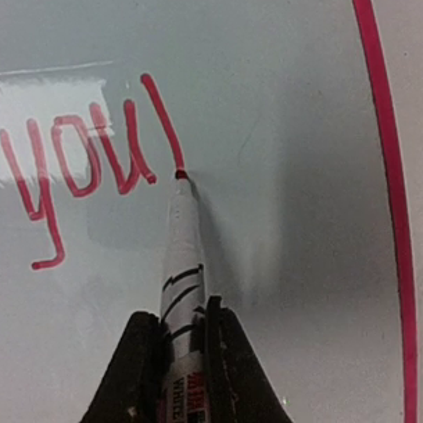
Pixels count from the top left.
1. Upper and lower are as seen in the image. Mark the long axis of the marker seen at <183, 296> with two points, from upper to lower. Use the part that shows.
<182, 169> and <183, 422>
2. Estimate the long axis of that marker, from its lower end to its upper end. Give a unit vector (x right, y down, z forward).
x=-0.06, y=-0.52, z=0.85
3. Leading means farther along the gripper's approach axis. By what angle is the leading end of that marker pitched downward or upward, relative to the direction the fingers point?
down by 9°
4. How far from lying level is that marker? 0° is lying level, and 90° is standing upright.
26°
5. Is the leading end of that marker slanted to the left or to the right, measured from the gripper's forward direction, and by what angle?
0°
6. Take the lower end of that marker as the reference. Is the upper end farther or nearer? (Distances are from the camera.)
farther
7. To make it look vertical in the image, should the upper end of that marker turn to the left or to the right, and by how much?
0°
